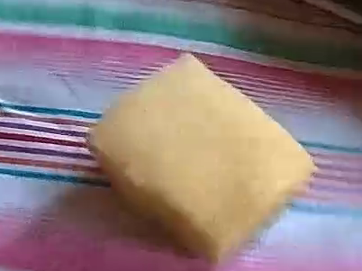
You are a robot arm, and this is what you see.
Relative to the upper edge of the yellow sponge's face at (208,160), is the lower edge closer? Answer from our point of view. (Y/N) Y
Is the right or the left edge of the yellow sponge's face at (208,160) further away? the right edge
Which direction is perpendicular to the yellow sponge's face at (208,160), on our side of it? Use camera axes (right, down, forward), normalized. x=0.16, y=-0.43, z=-0.89
